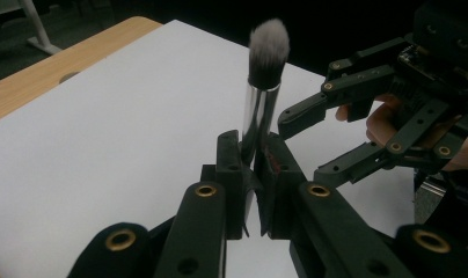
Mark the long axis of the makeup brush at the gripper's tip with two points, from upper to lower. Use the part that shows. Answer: (276,18) and (248,165)
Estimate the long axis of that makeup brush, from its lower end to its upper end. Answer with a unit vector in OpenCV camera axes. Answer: [0.08, -0.71, -0.70]
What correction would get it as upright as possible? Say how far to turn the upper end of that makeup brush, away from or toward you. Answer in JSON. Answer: {"turn": "toward", "degrees": 3}
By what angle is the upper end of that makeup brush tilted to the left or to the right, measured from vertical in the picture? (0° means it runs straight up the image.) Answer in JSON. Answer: {"direction": "right", "degrees": 11}
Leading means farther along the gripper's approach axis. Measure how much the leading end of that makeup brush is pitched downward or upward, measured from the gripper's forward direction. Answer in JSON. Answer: {"direction": "down", "degrees": 63}
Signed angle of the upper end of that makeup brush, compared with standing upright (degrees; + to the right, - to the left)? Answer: -6
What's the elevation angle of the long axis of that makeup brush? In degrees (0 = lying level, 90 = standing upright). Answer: 84°
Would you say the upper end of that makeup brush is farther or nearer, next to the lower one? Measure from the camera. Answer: nearer
